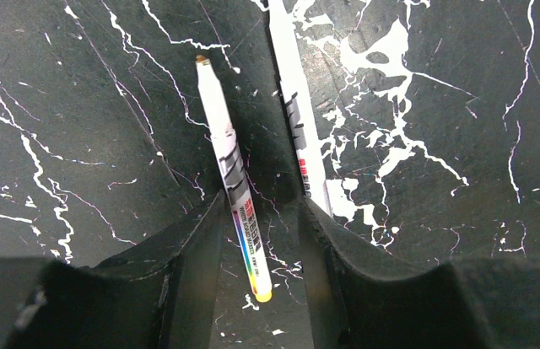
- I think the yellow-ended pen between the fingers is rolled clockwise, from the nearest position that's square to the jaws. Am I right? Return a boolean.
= false
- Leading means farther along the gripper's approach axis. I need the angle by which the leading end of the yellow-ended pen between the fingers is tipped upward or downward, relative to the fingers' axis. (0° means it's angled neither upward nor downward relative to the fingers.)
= up by 65°
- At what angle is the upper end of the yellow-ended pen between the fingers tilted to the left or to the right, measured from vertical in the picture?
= left by 15°
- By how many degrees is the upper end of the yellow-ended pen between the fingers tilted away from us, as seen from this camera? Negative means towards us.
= -31
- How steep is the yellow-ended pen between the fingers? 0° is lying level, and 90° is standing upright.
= 5°
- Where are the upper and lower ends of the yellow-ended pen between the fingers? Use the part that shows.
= <202, 55> and <266, 301>
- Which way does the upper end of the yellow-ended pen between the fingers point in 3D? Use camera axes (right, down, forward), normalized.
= x=-0.18, y=-0.87, z=-0.46
